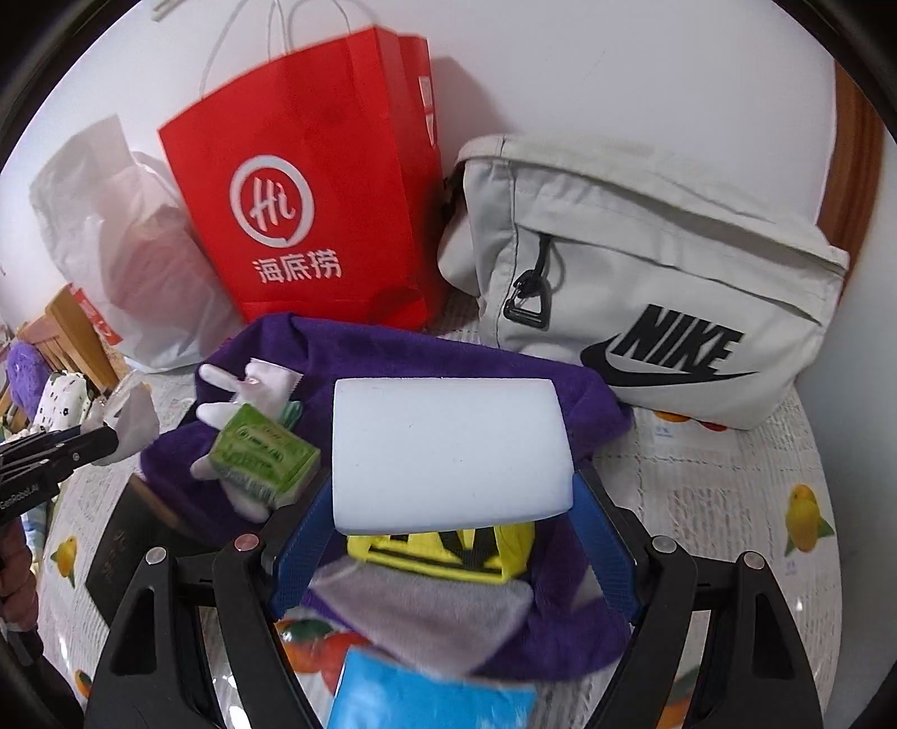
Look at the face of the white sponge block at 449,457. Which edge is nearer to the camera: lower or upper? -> The lower edge
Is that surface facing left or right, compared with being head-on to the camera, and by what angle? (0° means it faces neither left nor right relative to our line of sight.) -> Right by 8°
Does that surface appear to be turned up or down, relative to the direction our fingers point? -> Up
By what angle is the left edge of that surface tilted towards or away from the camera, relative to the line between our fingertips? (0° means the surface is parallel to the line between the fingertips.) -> Towards the camera by 9°
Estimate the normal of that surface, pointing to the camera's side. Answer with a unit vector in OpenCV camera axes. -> (0.13, -0.51, -0.85)
